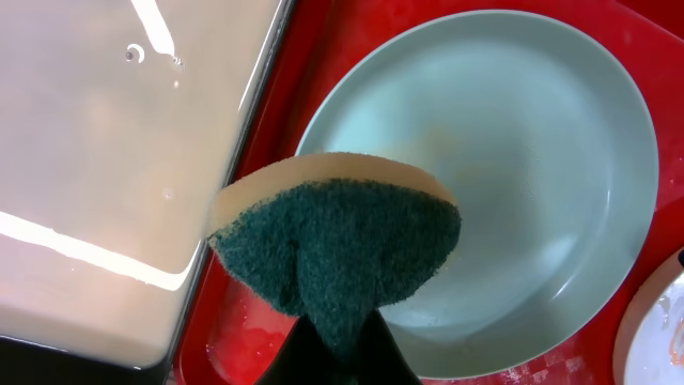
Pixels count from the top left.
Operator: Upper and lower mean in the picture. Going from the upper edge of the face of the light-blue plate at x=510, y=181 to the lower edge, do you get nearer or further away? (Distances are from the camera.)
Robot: Further away.
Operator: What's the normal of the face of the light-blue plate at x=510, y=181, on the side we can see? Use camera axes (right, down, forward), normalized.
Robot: [0.06, 0.26, -0.96]
